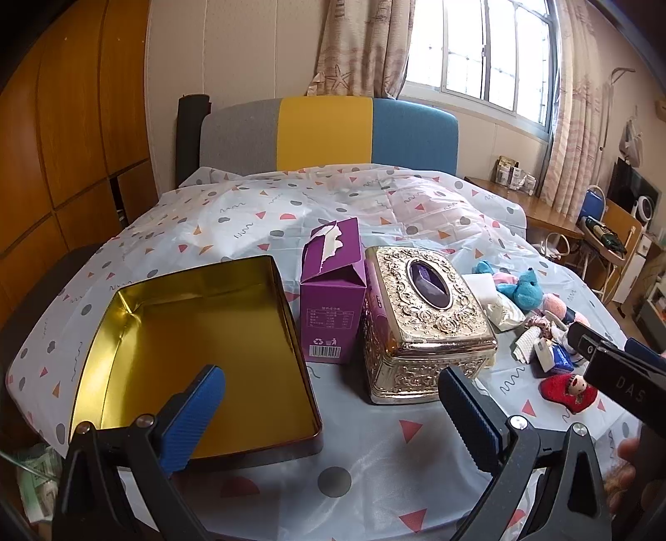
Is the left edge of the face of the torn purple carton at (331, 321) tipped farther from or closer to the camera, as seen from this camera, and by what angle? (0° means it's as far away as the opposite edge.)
1 degree closer to the camera
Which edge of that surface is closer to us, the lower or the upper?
the upper edge
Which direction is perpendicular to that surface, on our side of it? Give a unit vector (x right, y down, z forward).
[0.02, 0.56, -0.83]
